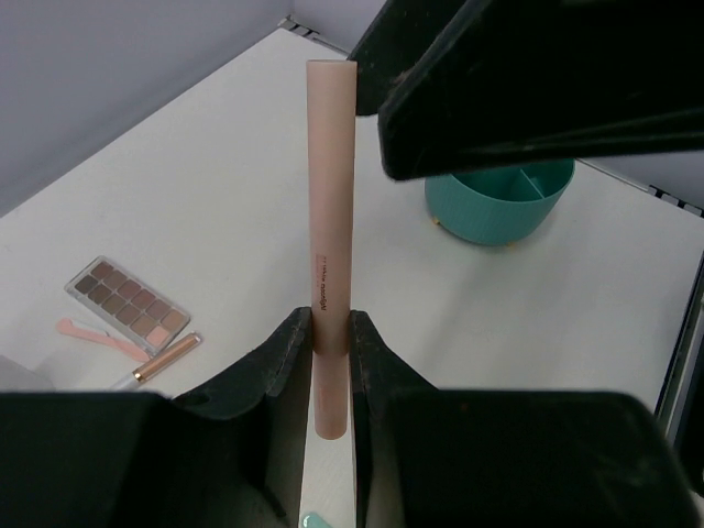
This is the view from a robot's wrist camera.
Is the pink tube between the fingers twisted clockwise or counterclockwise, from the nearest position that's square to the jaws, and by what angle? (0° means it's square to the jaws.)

CW by 1°

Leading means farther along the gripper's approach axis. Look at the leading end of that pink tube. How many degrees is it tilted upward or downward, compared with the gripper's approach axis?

up by 68°

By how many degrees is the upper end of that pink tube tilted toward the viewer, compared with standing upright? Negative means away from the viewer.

-30

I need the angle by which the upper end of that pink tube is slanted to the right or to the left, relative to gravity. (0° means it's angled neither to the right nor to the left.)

left by 1°

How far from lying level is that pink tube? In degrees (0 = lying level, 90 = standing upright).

60°

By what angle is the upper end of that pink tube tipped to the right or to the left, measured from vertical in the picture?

0°

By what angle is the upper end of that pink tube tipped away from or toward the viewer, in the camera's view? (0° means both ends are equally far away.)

toward by 31°

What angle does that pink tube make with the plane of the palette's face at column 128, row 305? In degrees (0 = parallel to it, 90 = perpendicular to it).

59°

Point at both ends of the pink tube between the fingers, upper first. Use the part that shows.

column 332, row 60 and column 331, row 438

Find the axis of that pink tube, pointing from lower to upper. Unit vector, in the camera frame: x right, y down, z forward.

[0.02, -0.89, -0.46]

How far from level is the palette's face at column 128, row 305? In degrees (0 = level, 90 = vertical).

1°

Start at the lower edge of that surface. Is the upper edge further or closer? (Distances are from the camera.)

further

